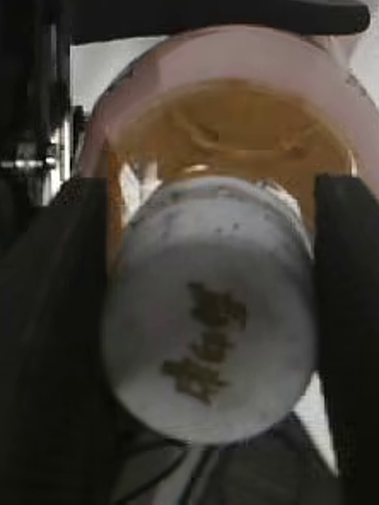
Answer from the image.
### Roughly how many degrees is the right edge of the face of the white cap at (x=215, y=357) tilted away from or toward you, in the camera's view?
4° toward

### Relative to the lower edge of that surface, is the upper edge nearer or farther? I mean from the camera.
nearer

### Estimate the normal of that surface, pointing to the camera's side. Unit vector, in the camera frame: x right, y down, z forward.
(-0.10, 0.30, -0.95)

